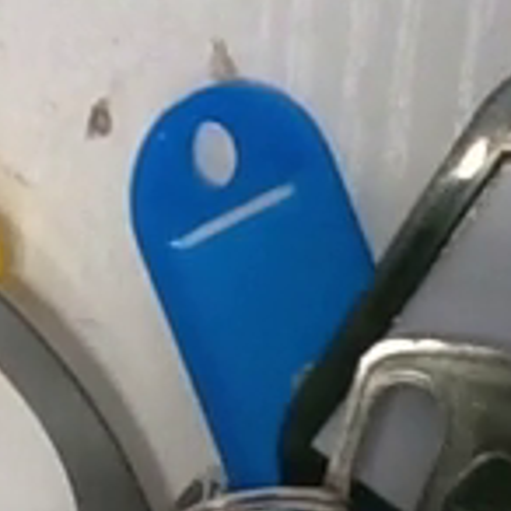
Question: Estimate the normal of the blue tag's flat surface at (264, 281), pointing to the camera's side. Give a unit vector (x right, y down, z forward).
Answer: x=-0.50, y=0.06, z=-0.86

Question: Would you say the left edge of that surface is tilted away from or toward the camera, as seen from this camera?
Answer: away

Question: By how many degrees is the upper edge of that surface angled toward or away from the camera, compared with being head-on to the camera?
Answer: toward by 5 degrees

